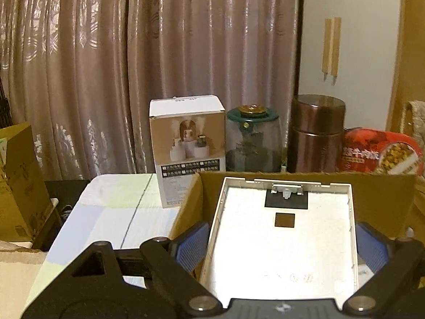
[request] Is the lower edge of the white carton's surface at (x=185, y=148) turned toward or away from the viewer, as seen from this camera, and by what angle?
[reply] away from the viewer by 23 deg
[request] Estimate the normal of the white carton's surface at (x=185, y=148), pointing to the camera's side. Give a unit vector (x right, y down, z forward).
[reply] x=0.17, y=0.42, z=-0.89
